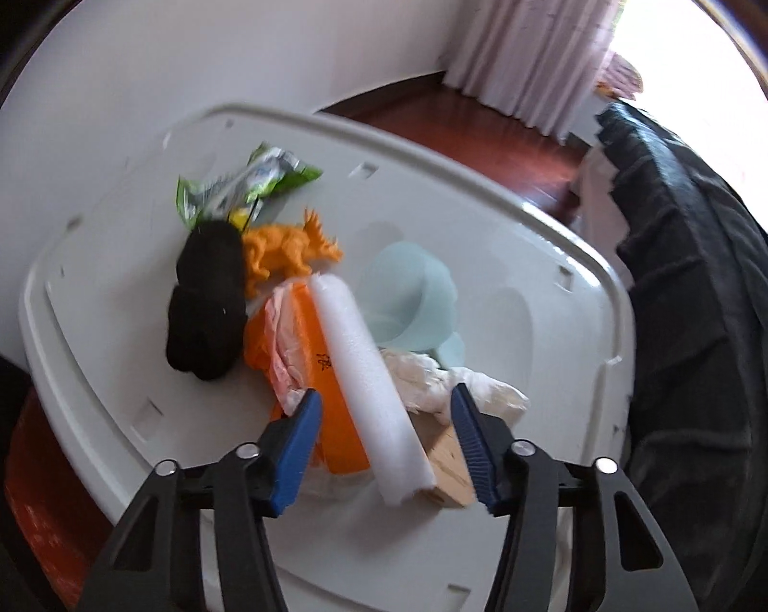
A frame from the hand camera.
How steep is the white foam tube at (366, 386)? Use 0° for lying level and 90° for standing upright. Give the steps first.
Ends: lower (415, 497); upper (322, 272)
Axis, upper to lower (right, down, forward): x=0.39, y=0.80, z=-0.46
Up: x=0.15, y=-0.48, z=-0.86
Result: 4°

